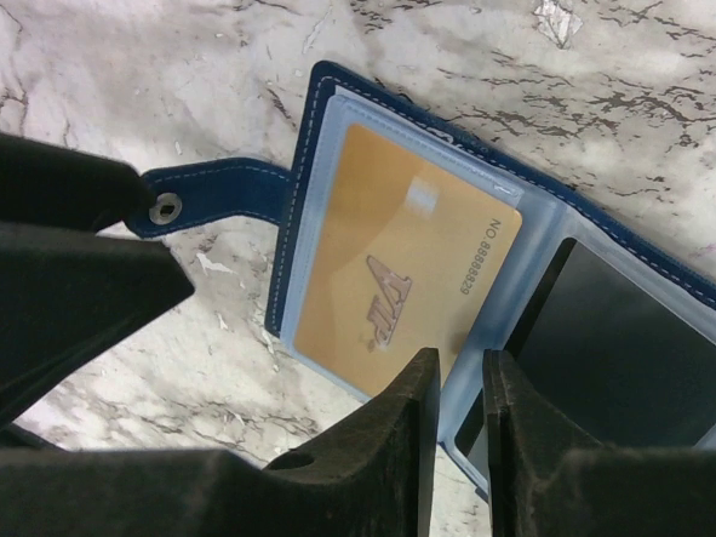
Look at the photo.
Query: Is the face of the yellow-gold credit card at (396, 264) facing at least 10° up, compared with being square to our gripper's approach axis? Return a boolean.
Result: True
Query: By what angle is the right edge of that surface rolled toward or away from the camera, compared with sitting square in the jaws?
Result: 23° toward.
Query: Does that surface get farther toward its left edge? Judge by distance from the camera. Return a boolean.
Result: True
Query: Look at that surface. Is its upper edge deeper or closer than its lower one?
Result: Closer.
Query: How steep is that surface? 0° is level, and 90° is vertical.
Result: 1°.
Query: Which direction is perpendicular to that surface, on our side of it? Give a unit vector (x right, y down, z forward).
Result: [-0.58, 0.33, -0.75]
